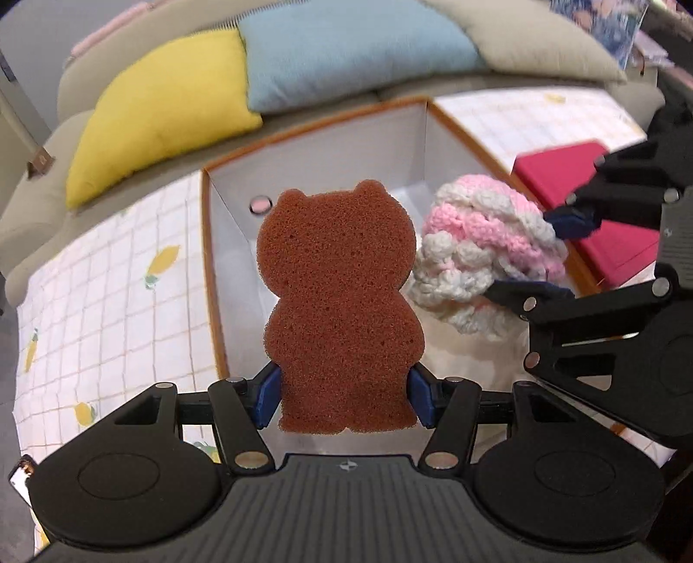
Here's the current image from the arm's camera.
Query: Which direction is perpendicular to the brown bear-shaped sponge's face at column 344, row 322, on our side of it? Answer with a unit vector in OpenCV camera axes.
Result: x=0.00, y=0.12, z=-0.99
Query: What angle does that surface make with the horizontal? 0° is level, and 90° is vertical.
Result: 37 degrees.
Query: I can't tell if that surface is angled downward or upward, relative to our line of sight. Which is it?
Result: Down.
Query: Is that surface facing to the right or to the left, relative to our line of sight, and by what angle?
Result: Left by 1 degree.
